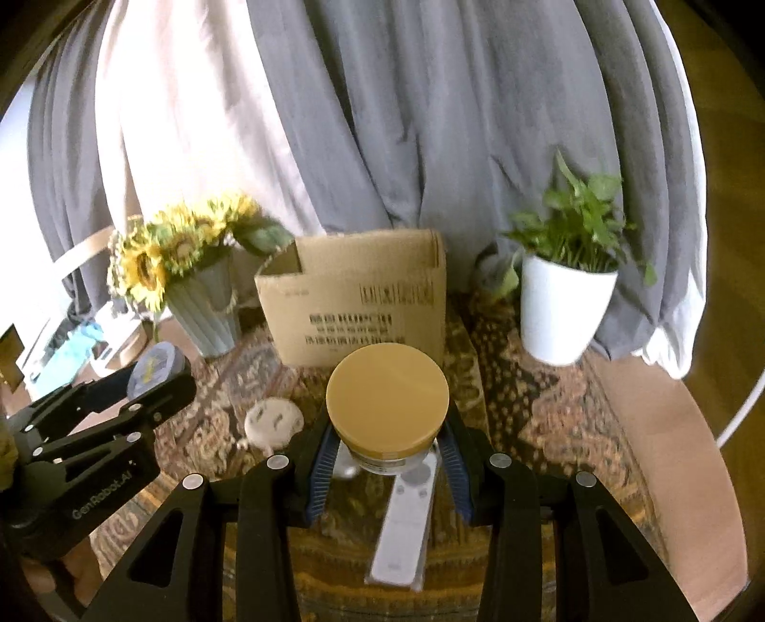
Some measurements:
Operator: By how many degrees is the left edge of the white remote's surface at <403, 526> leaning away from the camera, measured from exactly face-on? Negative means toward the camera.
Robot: 5
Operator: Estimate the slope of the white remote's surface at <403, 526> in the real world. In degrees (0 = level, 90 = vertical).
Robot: 2°
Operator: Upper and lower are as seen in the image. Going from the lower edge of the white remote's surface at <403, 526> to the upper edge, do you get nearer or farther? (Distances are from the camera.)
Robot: farther
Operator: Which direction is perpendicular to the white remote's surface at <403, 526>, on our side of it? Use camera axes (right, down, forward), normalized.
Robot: (-0.13, -0.85, -0.51)
